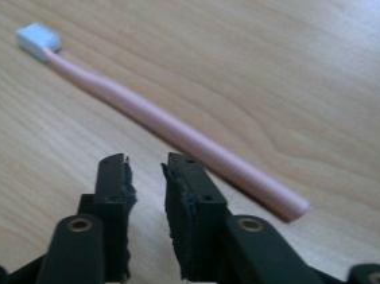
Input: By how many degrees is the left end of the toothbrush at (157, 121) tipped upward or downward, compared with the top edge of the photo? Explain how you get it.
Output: Ends: left (16, 32); right (304, 214)
Result: upward by 32 deg
